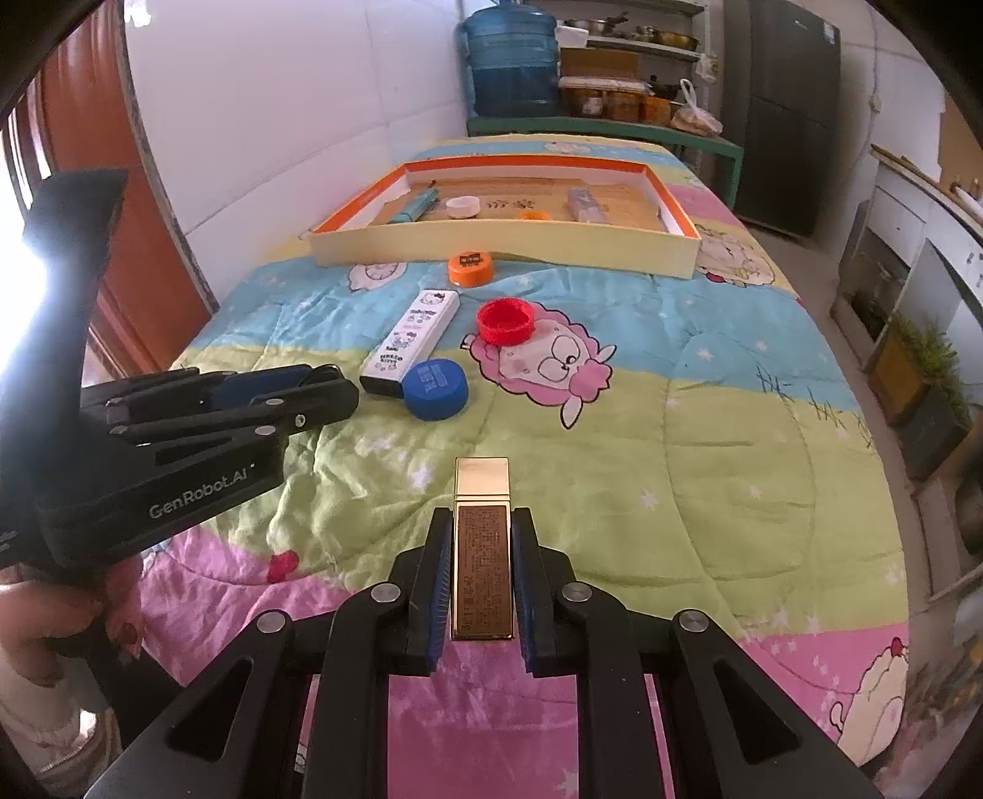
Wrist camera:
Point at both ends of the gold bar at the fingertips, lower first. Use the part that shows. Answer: column 483, row 639 and column 482, row 458
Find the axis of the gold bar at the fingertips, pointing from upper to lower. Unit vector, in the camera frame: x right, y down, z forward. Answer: (0.02, 0.73, -0.68)
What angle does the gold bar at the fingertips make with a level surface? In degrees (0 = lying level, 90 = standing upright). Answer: 2°
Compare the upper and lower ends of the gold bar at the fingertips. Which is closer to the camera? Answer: lower
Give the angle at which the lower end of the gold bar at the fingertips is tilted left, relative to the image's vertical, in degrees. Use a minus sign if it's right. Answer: 0
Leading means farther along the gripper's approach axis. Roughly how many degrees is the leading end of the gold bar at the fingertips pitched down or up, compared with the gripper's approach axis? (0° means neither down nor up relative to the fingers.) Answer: 35° up
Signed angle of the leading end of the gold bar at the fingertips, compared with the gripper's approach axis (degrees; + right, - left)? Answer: 0
